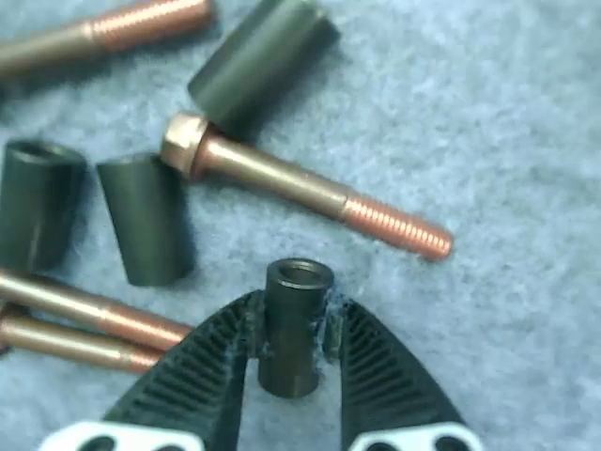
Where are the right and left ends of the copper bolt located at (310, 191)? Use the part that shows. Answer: (451, 249) and (165, 132)
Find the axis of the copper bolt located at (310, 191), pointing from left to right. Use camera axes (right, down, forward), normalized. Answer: x=0.93, y=0.37, z=0.08
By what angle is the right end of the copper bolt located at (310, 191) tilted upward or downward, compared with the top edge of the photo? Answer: 22° down
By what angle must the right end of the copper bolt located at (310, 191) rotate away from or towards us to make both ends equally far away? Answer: turn it 5° towards us
